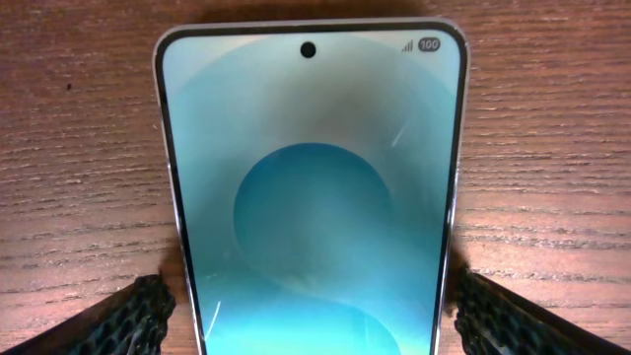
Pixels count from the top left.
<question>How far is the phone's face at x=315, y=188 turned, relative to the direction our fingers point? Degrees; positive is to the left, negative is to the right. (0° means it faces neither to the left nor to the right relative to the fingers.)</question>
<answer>0</answer>
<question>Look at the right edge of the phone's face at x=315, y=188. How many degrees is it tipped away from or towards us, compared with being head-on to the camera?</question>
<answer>0 deg.</answer>
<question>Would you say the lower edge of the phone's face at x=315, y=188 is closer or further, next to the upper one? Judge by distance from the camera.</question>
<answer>Further.</answer>
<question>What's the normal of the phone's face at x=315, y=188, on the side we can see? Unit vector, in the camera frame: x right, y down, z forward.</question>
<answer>x=0.00, y=0.29, z=-0.96</answer>
